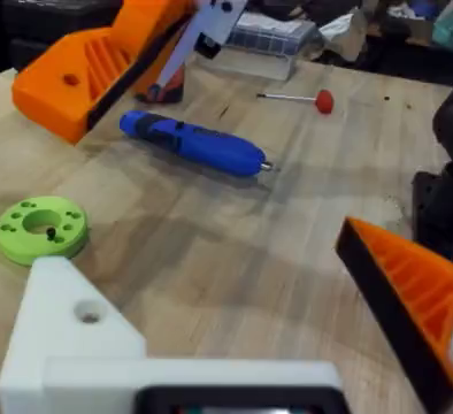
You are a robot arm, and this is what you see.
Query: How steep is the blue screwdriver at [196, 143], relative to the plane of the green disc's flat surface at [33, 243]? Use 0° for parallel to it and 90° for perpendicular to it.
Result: 1 degree
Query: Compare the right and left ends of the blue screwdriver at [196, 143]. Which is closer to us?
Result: Right
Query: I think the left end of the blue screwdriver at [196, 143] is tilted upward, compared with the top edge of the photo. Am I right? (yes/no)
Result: Yes
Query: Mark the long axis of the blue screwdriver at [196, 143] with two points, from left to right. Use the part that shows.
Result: [121, 117] and [273, 169]
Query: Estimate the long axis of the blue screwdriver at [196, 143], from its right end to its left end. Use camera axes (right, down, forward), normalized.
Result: x=-0.88, y=-0.36, z=0.30
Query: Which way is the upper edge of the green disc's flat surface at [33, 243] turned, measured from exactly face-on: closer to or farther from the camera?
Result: Farther
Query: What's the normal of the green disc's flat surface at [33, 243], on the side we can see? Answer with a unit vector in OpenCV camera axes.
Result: x=0.14, y=-0.78, z=-0.61
